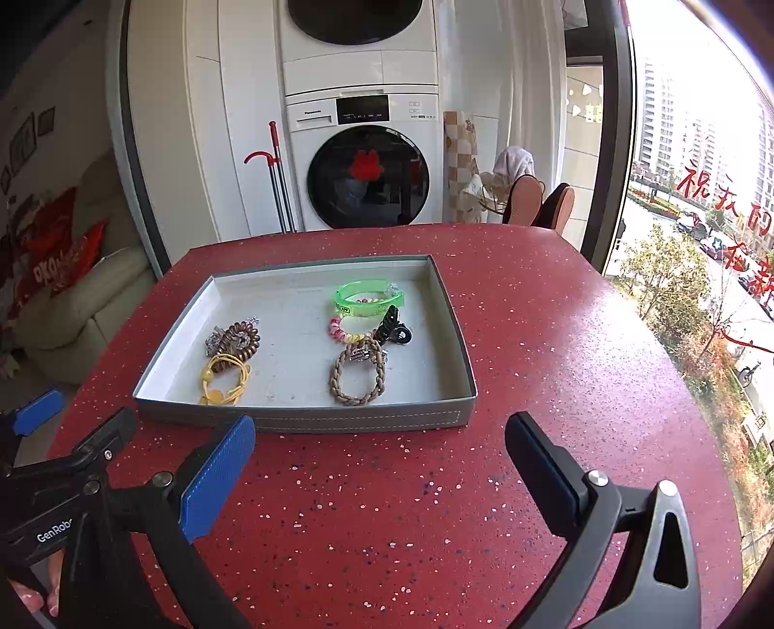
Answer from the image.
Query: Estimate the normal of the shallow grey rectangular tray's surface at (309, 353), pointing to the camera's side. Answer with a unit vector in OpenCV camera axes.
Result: (-0.04, -0.78, -0.62)
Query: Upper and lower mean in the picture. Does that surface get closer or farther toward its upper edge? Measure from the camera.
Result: farther
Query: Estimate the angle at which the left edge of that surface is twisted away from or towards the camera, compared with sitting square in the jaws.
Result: 4° away from the camera
